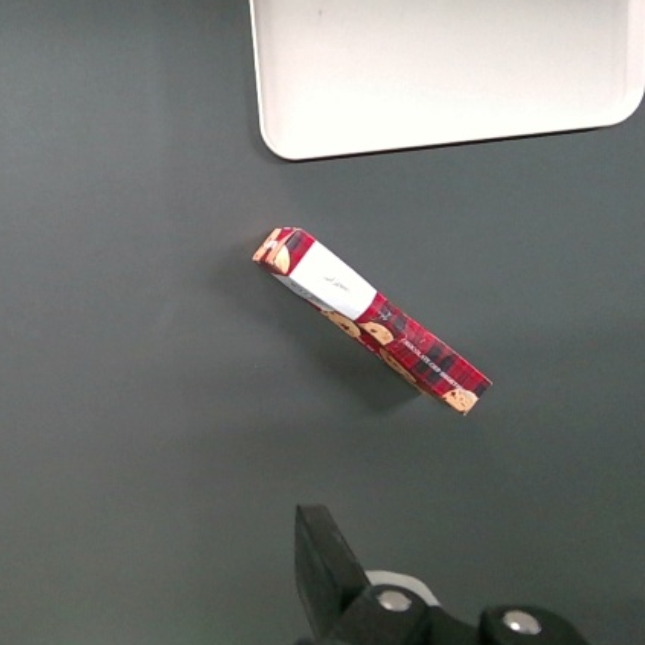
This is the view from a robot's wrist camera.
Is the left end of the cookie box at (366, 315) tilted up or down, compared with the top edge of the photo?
Up.
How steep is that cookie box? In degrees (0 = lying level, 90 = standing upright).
3 degrees.
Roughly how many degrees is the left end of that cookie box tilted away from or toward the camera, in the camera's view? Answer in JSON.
{"direction": "toward", "degrees": 19}
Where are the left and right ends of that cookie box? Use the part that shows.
(267, 236) and (477, 403)
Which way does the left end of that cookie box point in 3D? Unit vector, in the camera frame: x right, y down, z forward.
(-0.75, -0.61, -0.27)
